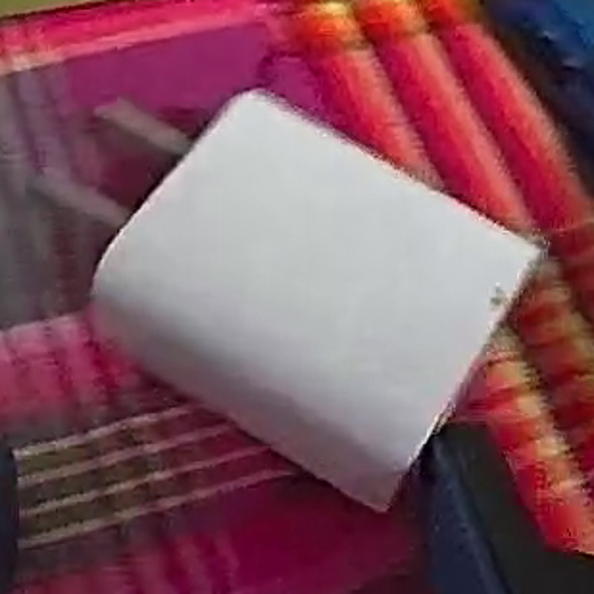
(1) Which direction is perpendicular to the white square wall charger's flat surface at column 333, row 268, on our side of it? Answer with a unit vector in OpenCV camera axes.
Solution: [0.08, -0.42, -0.90]
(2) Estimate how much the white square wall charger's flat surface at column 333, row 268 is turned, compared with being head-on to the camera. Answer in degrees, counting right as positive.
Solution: 7
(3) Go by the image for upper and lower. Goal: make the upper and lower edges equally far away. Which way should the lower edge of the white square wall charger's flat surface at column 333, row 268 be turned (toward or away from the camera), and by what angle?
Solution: turn it 27 degrees away from the camera
